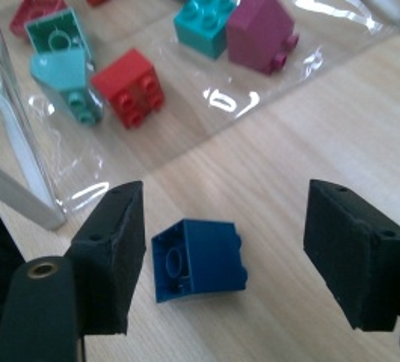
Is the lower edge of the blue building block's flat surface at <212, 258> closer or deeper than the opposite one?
closer
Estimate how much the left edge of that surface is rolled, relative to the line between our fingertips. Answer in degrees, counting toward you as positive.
33
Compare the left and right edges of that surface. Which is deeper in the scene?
right
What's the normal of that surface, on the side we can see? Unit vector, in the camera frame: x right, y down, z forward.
[0.56, -0.38, -0.74]
